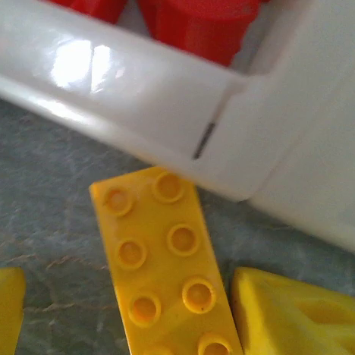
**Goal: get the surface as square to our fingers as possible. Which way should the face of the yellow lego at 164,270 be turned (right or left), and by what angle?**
turn it right by 7 degrees

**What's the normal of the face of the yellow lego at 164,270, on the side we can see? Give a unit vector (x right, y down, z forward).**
(0.06, -0.13, -0.99)

